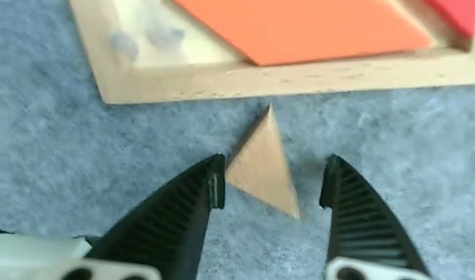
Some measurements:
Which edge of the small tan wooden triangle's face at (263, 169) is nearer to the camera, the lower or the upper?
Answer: upper
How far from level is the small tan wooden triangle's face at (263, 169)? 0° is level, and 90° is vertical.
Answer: 2 deg
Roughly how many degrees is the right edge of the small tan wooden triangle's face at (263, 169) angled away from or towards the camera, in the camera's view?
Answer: 2 deg towards
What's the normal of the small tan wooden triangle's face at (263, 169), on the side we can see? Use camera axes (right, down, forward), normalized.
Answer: (-0.10, 0.55, -0.83)
